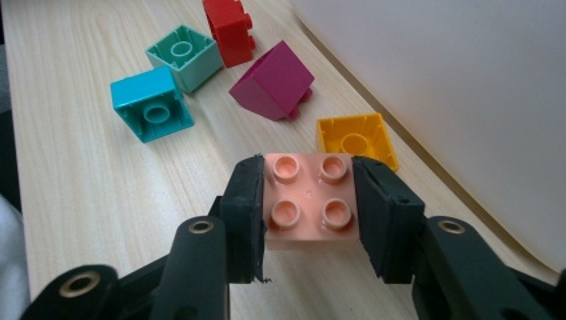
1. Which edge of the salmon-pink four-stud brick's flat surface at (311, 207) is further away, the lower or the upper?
Upper.
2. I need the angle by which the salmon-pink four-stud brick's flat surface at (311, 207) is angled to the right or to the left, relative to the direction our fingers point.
0°.
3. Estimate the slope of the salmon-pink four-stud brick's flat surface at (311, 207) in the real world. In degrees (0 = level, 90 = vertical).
5°.
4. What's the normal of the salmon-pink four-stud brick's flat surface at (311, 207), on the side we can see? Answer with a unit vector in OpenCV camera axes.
x=0.00, y=-0.44, z=-0.90
